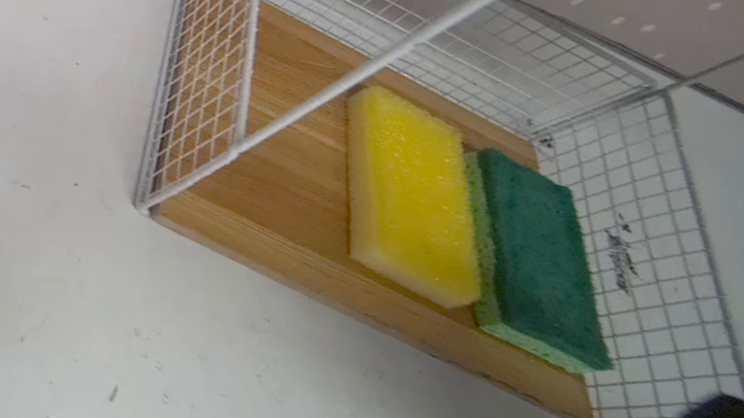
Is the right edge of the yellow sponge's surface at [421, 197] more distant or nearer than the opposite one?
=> More distant.
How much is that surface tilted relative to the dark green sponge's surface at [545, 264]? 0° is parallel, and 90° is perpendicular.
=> 1°.
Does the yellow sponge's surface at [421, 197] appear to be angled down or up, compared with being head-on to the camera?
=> Up.
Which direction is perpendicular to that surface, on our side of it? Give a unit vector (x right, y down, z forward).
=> [0.74, -0.36, -0.57]
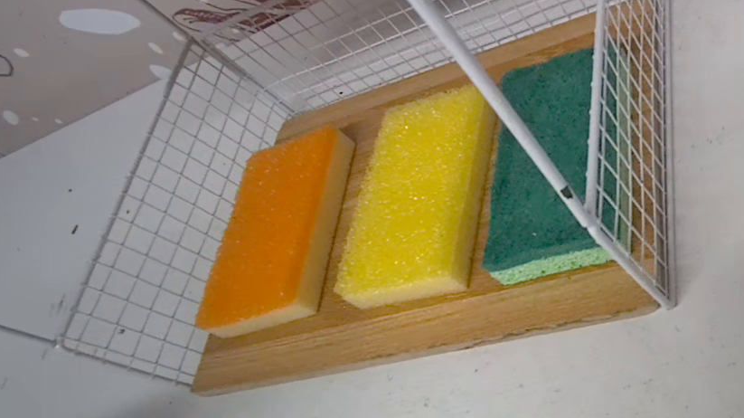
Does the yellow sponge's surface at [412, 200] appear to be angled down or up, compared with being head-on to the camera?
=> Up.
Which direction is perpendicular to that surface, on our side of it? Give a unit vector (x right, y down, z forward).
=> [-0.67, -0.50, -0.55]
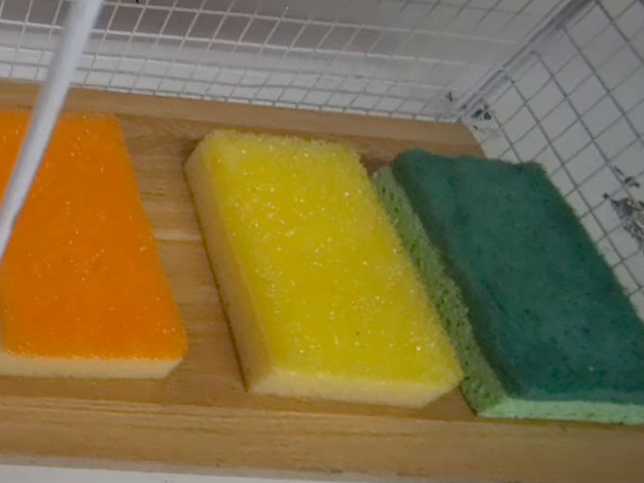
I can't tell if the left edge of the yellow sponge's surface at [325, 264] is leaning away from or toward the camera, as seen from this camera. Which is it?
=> Toward.
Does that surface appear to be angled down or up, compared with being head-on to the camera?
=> Up.
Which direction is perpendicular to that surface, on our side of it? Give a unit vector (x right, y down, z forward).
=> [0.53, -0.62, -0.57]
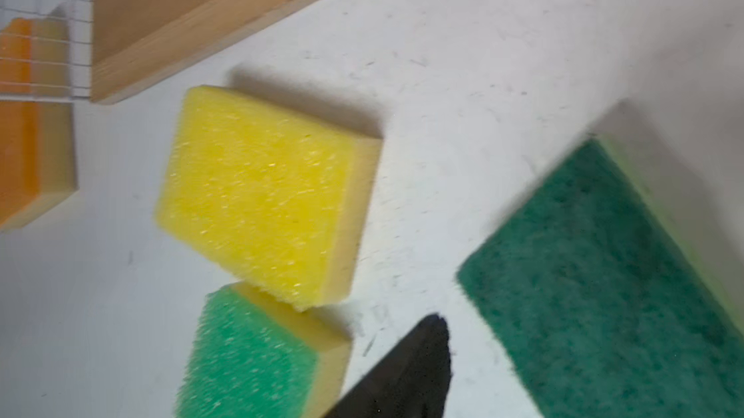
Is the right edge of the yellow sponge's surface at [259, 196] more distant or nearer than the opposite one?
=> Nearer.
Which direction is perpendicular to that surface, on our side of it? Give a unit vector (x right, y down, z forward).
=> [-0.76, 0.09, -0.65]
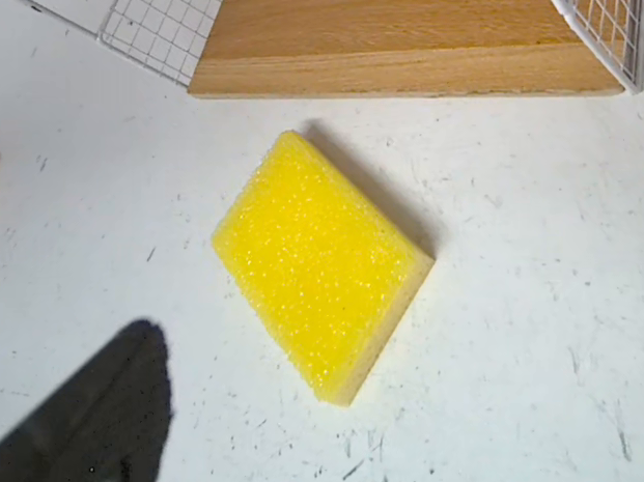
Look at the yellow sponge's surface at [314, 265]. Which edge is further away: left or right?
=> Left.
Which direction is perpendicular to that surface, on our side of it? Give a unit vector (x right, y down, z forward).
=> [-0.64, -0.23, -0.74]
